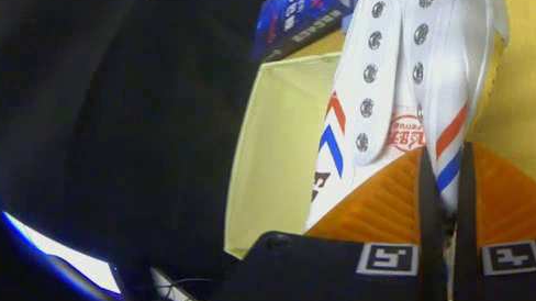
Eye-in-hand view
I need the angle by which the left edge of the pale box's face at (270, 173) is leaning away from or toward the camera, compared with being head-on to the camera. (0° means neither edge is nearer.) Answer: 36° toward
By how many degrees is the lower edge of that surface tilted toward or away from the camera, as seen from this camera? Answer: 6° away
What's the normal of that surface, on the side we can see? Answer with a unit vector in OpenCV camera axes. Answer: (0.58, 0.04, -0.82)
